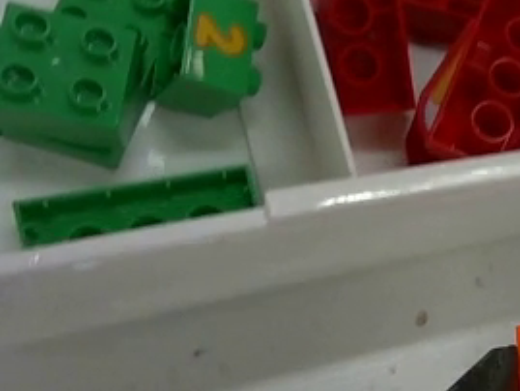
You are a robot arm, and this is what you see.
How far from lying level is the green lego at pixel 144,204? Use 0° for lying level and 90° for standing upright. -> 1 degree.
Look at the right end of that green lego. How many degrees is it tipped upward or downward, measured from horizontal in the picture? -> Up by 9 degrees.
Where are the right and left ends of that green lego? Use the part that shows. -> 256,185 and 15,224
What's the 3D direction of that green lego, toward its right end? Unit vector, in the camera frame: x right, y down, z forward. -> (0.98, -0.20, 0.04)
